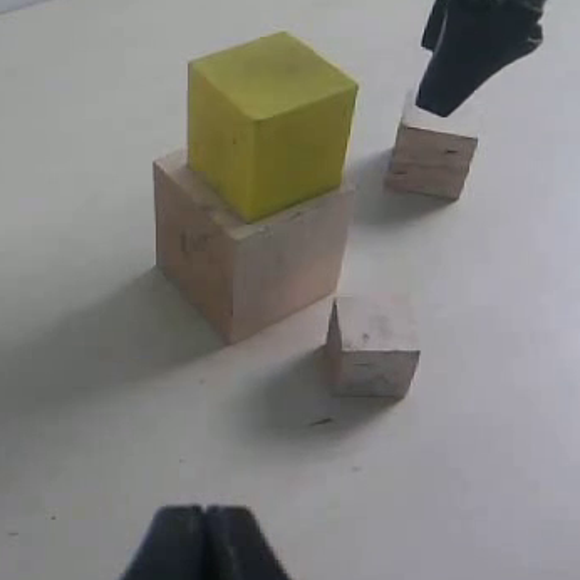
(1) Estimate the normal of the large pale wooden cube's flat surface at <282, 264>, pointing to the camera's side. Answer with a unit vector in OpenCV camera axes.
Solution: x=0.62, y=0.60, z=-0.51
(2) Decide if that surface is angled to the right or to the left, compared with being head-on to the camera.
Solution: right
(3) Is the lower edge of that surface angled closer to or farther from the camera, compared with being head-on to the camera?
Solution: farther
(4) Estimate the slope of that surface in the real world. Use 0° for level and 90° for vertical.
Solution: 90°
